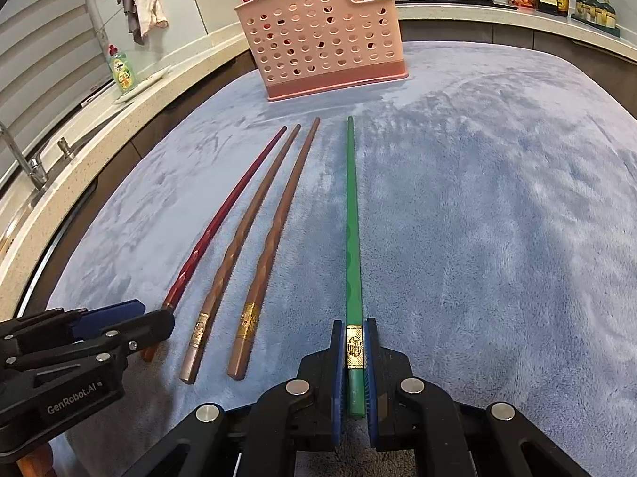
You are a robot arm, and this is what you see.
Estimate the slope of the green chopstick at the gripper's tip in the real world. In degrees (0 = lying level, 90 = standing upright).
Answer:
2 degrees
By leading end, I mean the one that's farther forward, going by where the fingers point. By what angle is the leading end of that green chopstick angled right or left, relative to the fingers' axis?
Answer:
1 degree left
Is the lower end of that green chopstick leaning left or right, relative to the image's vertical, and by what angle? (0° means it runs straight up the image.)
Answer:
1 degree right
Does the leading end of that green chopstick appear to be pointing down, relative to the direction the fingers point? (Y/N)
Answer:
N
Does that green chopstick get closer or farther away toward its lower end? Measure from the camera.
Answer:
closer
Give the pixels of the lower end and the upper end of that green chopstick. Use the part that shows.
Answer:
(355, 417) and (350, 116)
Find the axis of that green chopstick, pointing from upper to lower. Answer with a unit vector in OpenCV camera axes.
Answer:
[-0.06, 0.73, -0.68]
